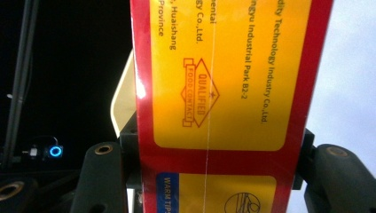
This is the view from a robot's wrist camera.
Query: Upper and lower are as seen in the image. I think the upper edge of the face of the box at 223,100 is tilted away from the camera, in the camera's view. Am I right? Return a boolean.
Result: False
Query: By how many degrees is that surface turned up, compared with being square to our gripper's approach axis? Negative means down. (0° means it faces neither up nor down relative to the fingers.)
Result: -1
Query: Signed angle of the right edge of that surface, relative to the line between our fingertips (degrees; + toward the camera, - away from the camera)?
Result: 2
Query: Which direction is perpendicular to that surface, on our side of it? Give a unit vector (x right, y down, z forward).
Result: [-0.03, 0.33, -0.94]
